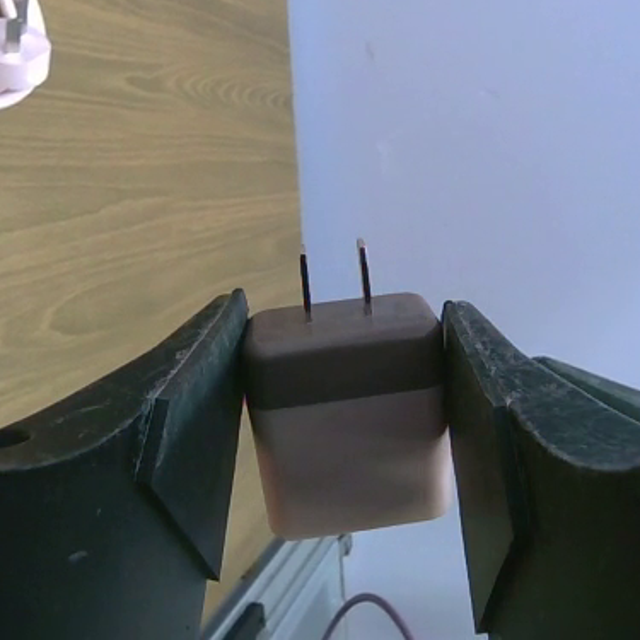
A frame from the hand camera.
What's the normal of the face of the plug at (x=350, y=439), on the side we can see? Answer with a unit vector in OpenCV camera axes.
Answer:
x=0.03, y=0.37, z=-0.93
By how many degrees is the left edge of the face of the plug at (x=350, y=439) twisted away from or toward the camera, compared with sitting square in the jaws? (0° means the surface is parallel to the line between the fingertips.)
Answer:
Toward the camera by 6°.
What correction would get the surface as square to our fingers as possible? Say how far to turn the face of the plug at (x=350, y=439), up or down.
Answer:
Turn it down by 36°.
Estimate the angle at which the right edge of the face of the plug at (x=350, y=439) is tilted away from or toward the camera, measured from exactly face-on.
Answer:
Away from the camera by 5°.
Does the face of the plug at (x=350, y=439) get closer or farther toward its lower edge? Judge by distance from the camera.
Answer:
Farther.
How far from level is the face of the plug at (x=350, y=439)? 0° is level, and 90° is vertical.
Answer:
69°.
